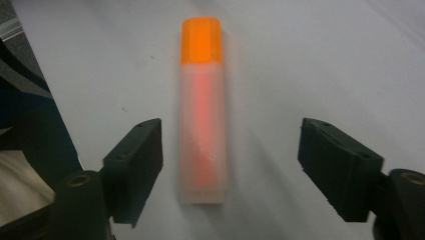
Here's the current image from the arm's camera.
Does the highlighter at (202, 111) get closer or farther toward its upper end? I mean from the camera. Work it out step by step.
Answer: Ends: upper (202, 17); lower (203, 203)
Axis, lower to upper (right, down, forward): [-0.02, -0.96, 0.26]
Result: Farther.
